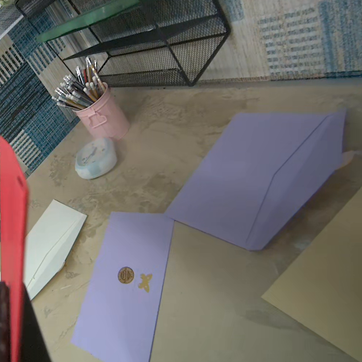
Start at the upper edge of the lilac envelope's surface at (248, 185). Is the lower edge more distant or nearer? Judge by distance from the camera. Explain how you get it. Normal (right, down, forward): x=-0.29, y=-0.63, z=-0.72
Result: Nearer.
